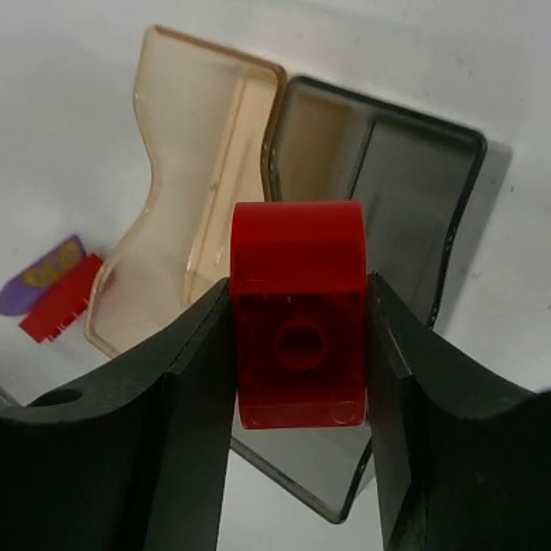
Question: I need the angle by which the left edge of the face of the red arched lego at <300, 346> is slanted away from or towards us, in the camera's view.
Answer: 0°

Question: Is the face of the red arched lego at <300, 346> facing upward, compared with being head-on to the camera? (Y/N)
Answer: N

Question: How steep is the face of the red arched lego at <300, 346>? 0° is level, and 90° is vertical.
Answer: 33°

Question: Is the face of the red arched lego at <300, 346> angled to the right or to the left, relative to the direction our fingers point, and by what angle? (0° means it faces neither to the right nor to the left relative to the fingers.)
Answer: right by 4°

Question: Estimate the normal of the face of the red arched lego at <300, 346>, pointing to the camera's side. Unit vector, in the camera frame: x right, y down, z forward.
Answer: (-0.04, 0.31, -0.95)

